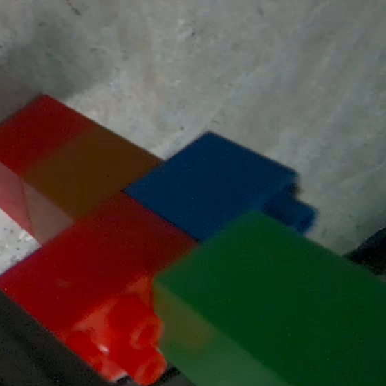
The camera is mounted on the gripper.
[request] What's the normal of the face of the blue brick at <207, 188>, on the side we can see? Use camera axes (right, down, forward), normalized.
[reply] [0.17, -0.58, -0.80]
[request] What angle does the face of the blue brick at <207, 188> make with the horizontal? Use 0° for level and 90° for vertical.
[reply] 82°
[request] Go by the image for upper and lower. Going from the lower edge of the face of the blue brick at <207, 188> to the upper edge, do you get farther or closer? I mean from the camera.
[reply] Farther
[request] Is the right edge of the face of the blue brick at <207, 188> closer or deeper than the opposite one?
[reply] Deeper
